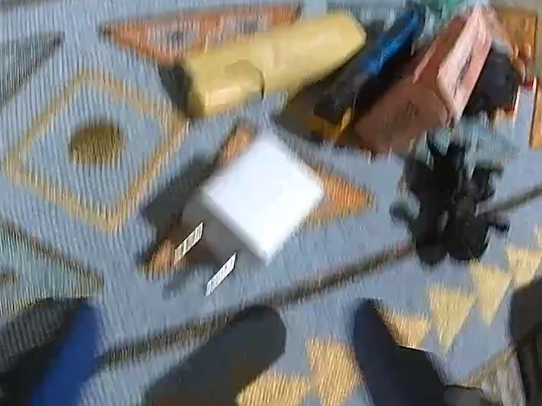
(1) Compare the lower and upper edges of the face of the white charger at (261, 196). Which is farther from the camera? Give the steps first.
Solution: Normal (right, down, forward): [0.35, -0.26, -0.90]
Result: upper
